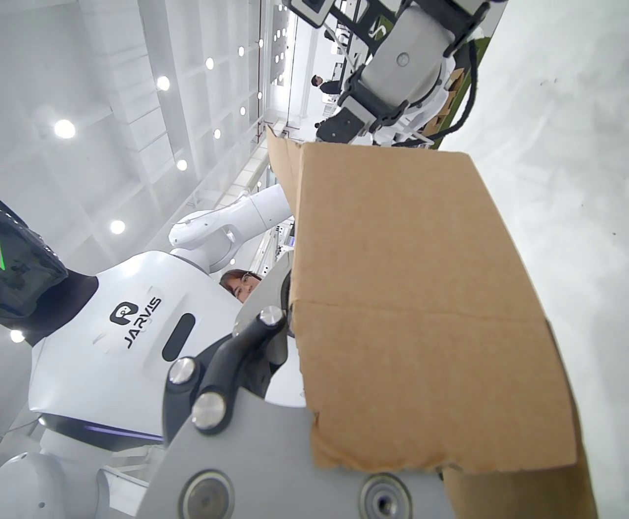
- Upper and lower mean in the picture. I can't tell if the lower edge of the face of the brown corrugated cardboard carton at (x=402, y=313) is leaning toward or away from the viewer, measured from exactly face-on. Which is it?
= Toward.
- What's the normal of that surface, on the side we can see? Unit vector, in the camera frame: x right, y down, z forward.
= (0.00, -0.46, -0.89)
